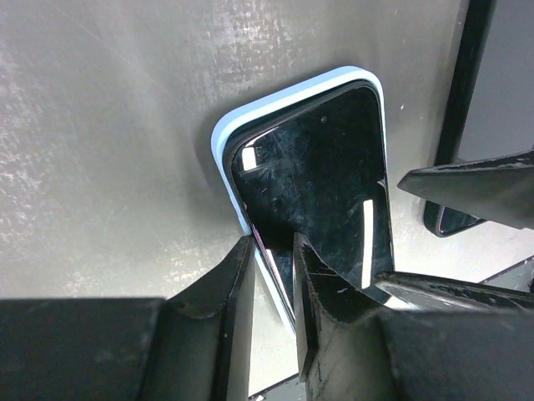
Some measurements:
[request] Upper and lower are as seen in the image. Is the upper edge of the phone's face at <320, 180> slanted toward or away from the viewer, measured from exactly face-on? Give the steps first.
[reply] Normal (right, down, forward): x=0.40, y=0.45, z=-0.80
Result: toward the viewer
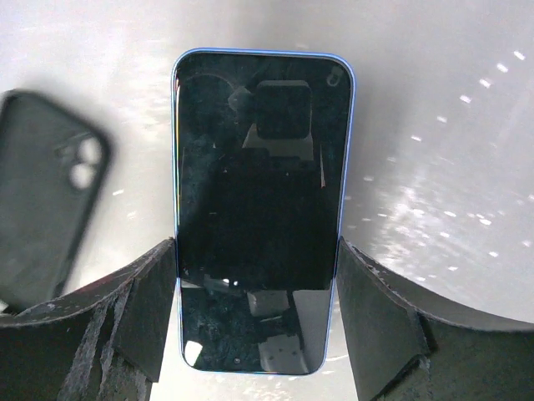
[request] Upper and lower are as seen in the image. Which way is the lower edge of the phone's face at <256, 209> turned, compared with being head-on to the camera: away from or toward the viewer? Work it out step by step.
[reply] Normal (right, down, forward): x=0.00, y=0.24, z=-0.97
Result: away from the viewer
